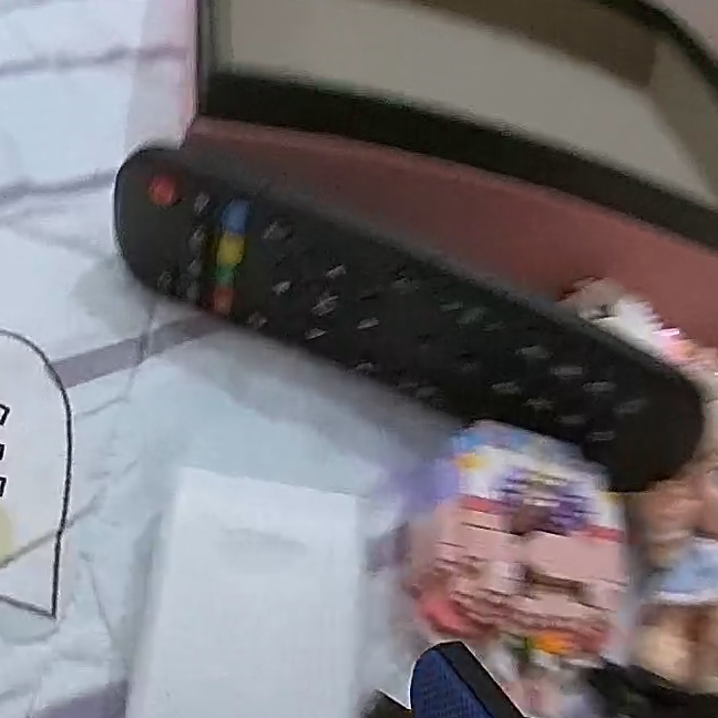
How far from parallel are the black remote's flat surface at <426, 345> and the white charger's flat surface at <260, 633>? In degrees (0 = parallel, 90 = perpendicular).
84°
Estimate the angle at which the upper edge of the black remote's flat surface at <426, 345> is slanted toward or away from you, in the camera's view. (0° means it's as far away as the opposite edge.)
38° toward
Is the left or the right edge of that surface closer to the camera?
Right
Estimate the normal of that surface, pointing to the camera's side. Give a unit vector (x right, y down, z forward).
x=-0.23, y=0.62, z=-0.75
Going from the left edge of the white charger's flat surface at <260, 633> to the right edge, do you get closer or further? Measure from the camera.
Further
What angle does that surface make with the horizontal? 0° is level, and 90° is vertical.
2°
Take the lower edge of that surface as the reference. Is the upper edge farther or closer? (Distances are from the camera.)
Farther
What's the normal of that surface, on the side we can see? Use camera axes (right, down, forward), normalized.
x=0.31, y=-0.60, z=-0.74
